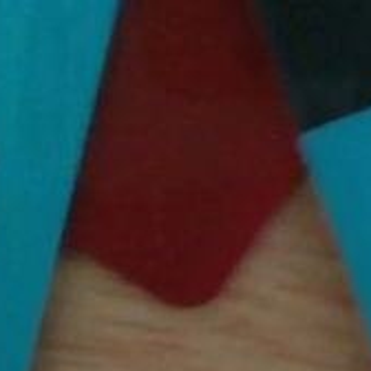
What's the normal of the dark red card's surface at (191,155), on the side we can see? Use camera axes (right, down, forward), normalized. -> (-0.04, 0.25, -0.97)
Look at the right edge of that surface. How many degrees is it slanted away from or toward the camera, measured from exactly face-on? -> 2° toward the camera.
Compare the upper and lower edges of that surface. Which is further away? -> The lower edge.
